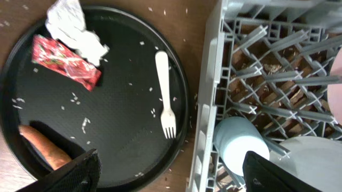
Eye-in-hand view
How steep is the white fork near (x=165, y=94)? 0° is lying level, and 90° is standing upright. 3°
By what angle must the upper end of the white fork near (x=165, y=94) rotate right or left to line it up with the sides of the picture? turn it 7° right
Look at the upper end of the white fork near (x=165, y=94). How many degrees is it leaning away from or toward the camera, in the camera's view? 2° away from the camera
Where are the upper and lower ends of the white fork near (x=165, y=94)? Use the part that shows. (x=160, y=50) and (x=170, y=138)
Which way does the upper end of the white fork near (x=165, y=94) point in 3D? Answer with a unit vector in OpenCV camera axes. x=-0.12, y=-0.99, z=0.03
